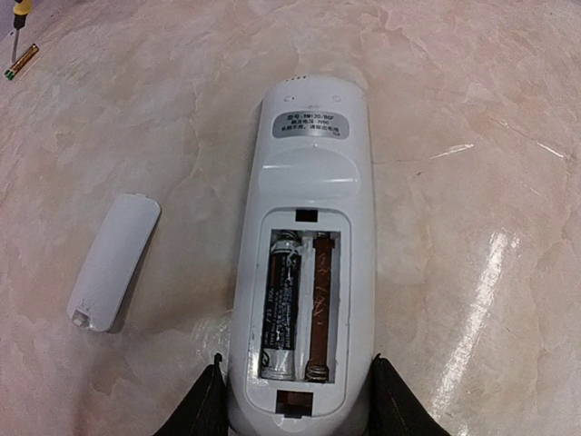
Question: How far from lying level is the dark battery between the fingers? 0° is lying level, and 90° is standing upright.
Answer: 2 deg

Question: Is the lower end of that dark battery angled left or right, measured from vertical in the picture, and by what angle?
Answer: Left by 3 deg

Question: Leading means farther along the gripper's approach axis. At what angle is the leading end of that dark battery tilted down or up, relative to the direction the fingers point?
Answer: Up by 40 deg

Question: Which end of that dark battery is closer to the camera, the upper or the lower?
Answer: Lower

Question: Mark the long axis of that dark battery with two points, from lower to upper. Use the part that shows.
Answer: (x=277, y=379) and (x=285, y=231)

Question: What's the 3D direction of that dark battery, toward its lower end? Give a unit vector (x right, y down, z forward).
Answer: [-0.05, 0.91, -0.40]

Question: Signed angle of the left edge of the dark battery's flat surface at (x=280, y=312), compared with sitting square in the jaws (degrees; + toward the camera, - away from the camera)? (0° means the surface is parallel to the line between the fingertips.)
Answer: -2

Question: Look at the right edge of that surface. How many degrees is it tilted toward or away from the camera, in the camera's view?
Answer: Toward by 5 deg

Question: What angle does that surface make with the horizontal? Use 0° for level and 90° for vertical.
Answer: 3 deg

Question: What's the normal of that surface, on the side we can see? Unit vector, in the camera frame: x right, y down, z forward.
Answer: [-0.05, -0.40, -0.91]

